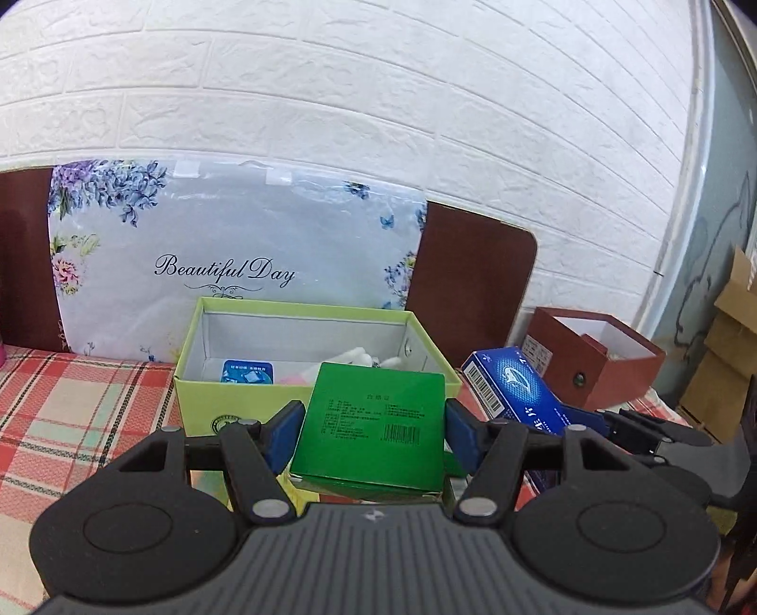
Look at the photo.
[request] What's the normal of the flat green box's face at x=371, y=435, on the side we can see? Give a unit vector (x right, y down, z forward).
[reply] [0.05, -0.74, -0.67]
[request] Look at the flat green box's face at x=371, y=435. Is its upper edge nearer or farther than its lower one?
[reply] Farther
